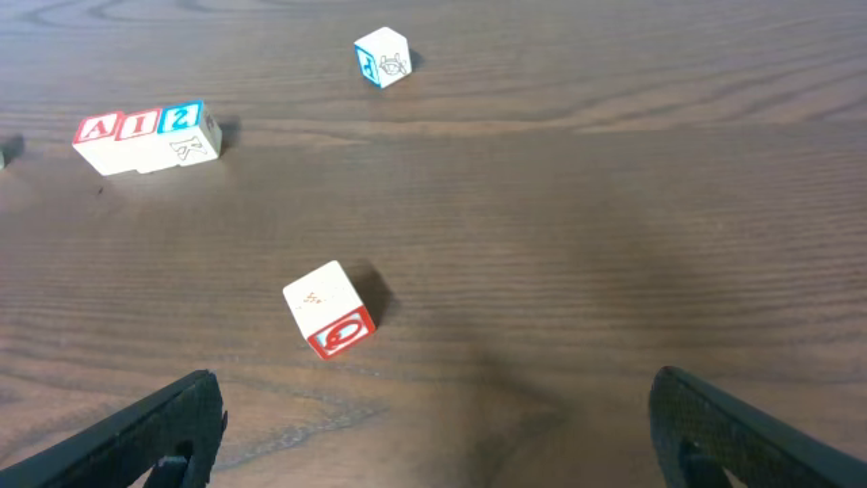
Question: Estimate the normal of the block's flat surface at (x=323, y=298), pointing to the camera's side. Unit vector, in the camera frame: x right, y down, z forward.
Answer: [-0.14, -0.56, -0.82]

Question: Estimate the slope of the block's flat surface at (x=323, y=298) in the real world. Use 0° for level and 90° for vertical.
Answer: 2°

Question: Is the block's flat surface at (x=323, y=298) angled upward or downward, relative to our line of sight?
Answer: up

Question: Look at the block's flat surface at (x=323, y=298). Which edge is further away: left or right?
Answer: left

